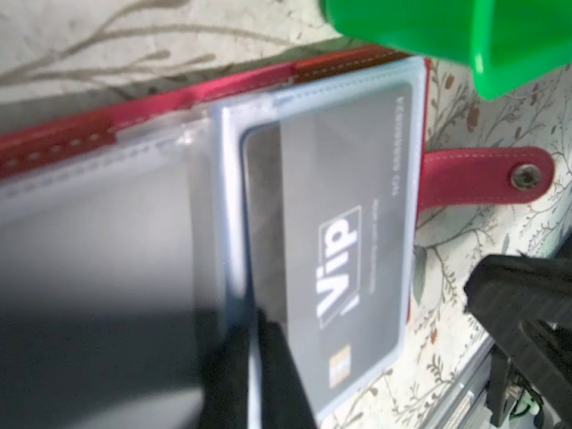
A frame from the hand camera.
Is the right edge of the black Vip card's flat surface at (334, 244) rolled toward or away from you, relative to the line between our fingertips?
Away from me
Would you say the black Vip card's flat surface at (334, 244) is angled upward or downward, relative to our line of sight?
Downward
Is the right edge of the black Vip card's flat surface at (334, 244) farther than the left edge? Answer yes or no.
Yes
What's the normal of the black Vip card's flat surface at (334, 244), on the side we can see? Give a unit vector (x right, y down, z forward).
[0.63, 0.38, -0.68]
